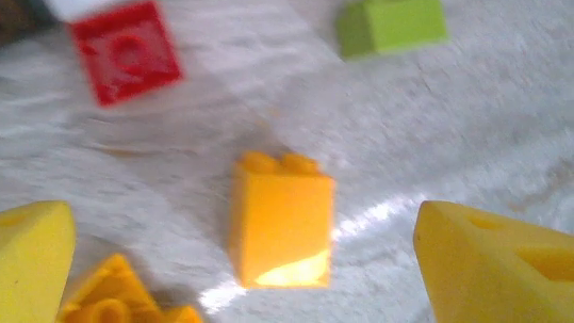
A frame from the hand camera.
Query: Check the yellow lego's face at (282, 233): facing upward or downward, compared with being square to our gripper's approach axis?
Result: up
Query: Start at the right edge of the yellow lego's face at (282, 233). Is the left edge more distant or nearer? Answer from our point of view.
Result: nearer
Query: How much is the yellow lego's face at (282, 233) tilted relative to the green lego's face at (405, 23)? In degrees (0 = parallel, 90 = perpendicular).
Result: 1 degree
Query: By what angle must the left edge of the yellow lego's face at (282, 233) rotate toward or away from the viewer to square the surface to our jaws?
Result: turn it 11 degrees away from the viewer
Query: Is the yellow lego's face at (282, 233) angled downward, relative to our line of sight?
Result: yes
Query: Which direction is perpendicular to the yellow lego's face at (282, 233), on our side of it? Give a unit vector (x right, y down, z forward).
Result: [0.29, 0.17, -0.94]
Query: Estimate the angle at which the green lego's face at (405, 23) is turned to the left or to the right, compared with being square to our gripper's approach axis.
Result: 12 degrees right
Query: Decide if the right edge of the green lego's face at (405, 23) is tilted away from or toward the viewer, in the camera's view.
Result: away
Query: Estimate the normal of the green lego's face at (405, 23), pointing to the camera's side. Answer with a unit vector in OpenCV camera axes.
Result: [0.27, 0.15, -0.95]
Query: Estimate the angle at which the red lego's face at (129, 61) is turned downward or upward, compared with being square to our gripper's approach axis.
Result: 29 degrees up
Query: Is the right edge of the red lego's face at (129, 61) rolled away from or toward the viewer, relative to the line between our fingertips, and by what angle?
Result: 10 degrees away
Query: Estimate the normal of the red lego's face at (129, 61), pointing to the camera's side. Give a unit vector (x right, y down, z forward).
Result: [0.28, 0.15, -0.95]
